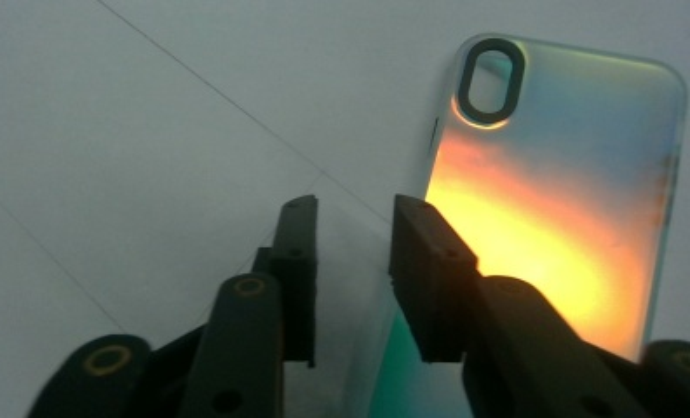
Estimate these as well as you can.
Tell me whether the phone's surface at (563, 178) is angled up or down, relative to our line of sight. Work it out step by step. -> Normal (right, down, forward): (0.02, -0.20, -0.98)
Result: up
